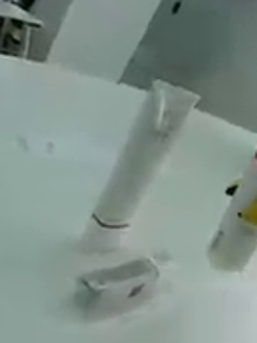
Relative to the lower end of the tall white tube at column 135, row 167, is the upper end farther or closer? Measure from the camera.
closer

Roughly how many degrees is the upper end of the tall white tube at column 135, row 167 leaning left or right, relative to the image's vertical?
26° right

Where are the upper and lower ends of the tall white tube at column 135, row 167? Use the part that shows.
column 177, row 85 and column 95, row 251

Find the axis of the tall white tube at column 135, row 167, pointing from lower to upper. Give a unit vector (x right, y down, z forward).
[0.40, -0.84, -0.35]

